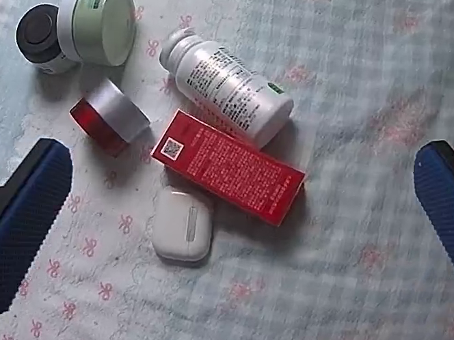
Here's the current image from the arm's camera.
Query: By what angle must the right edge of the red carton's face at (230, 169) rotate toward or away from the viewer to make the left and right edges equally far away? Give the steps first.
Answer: Normal (right, down, forward): (-0.13, -0.10, -0.99)
Result: turn it away from the viewer by 7 degrees
